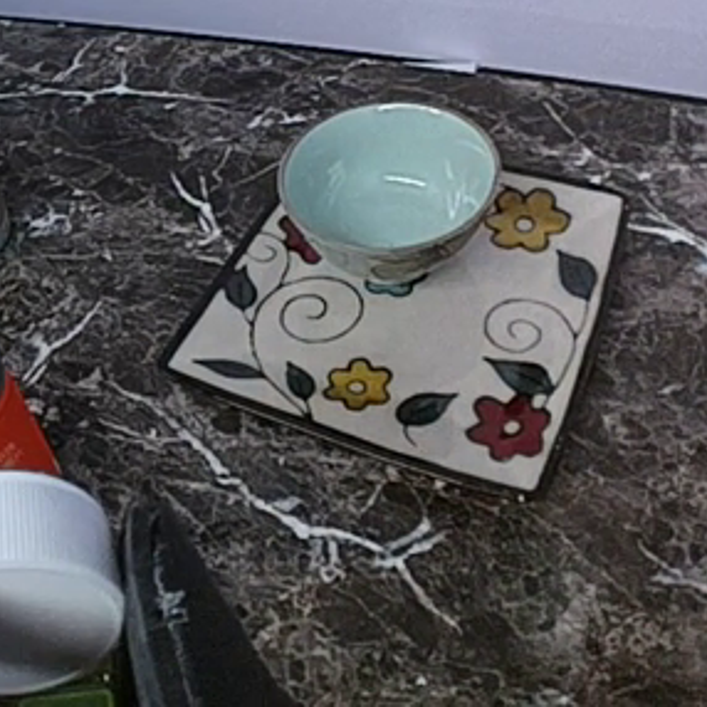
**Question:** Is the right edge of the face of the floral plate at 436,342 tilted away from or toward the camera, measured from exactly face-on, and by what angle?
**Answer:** 0°.

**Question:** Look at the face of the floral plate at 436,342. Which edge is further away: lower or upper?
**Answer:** Upper.

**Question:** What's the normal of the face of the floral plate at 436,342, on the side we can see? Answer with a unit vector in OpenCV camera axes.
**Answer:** (-0.06, -0.63, -0.77)

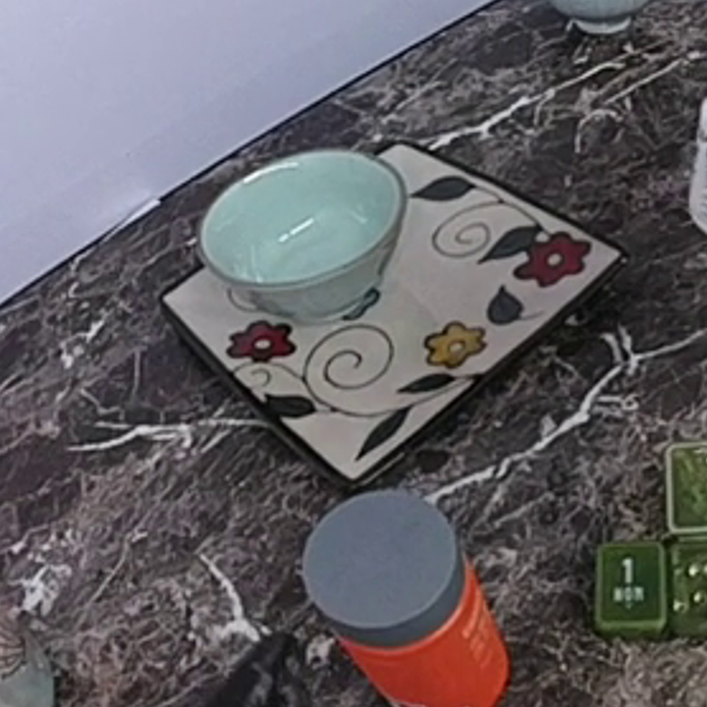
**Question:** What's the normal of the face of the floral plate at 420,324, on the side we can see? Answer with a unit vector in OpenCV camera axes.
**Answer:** (-0.27, -0.67, -0.69)

